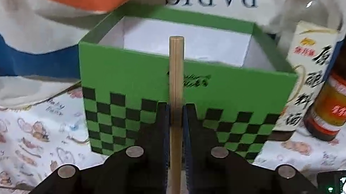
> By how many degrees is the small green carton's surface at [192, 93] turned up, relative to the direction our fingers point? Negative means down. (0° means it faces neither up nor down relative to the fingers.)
-10
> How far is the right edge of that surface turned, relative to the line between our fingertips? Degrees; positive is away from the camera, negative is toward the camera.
-5
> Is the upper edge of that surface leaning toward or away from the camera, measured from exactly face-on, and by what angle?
Toward by 36 deg
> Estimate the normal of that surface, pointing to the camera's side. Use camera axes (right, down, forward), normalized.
[-0.08, 0.60, -0.80]
